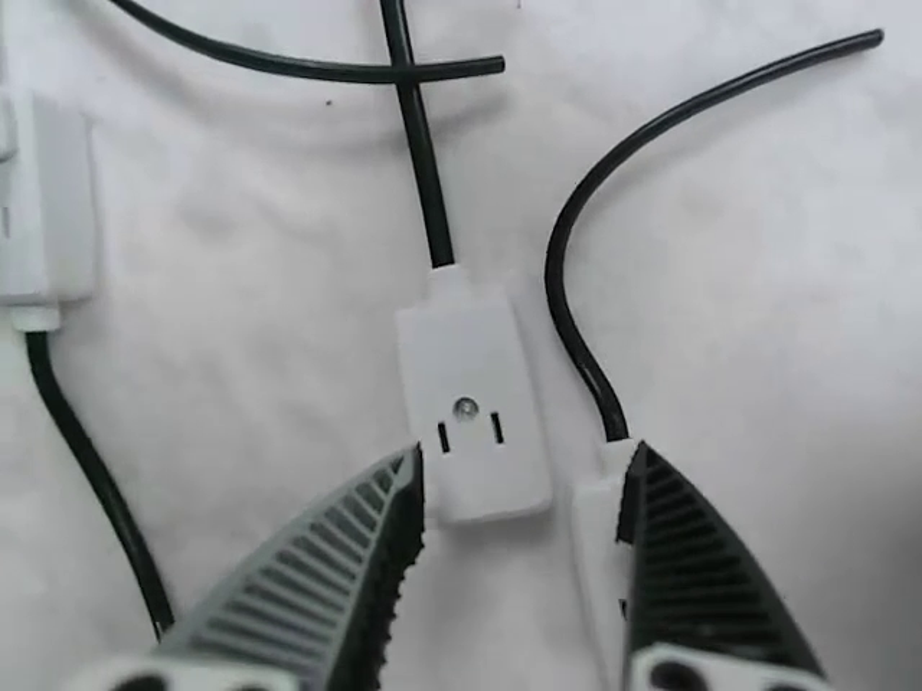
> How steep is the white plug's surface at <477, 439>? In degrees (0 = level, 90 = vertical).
13 degrees
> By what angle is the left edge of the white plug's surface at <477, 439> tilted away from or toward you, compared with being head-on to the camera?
0 degrees
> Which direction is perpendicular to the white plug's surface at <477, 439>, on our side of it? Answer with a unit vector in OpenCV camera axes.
x=-0.02, y=-0.08, z=-1.00
